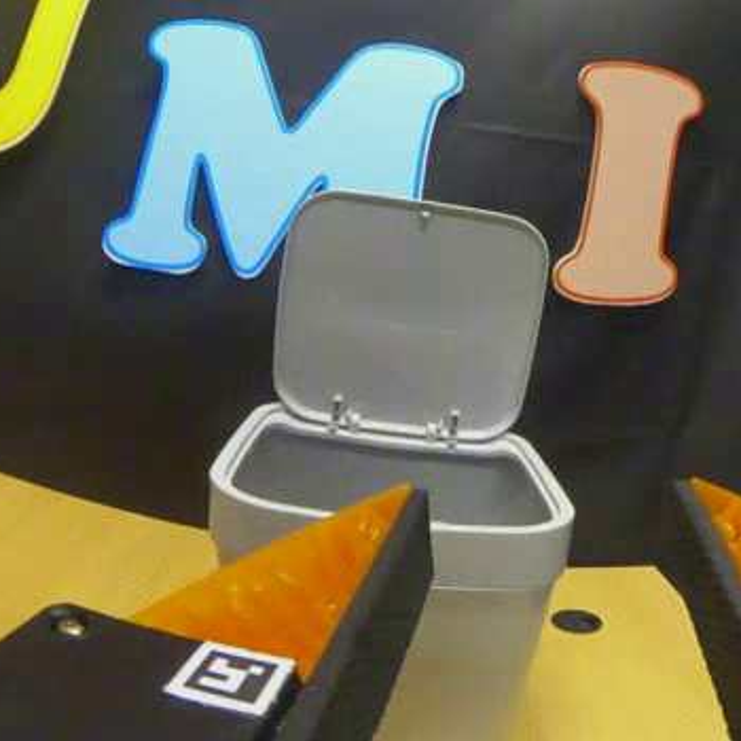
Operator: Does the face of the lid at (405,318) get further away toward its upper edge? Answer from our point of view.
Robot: no
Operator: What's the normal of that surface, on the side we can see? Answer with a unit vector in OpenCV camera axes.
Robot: (-0.03, 0.42, -0.91)
